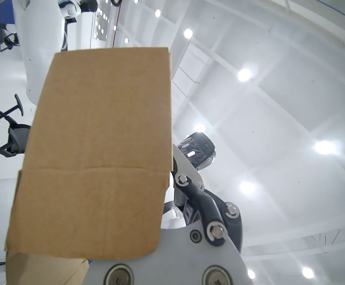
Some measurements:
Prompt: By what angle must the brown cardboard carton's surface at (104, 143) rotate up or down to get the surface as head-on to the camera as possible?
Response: Turn it 20 deg down

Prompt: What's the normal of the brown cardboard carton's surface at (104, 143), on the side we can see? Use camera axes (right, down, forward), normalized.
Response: x=0.08, y=-0.33, z=-0.94

